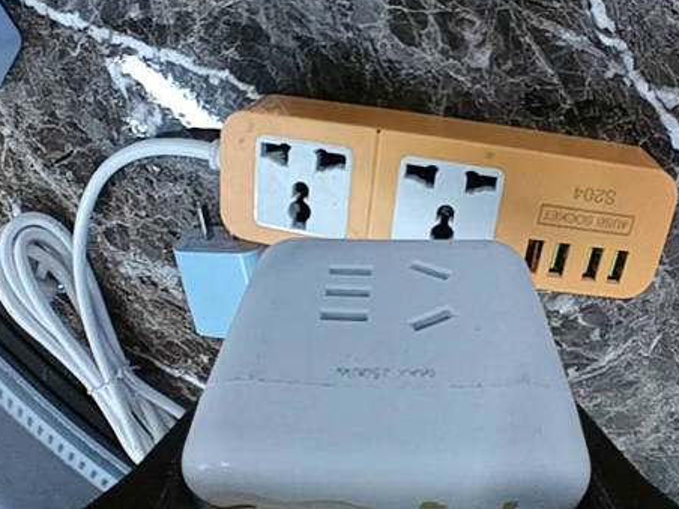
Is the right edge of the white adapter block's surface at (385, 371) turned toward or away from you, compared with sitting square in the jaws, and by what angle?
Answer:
away by 1°
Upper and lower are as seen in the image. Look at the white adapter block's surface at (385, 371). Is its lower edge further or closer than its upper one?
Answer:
closer
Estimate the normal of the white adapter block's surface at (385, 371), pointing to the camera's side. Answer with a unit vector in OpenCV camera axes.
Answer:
[-0.03, -0.81, -0.59]
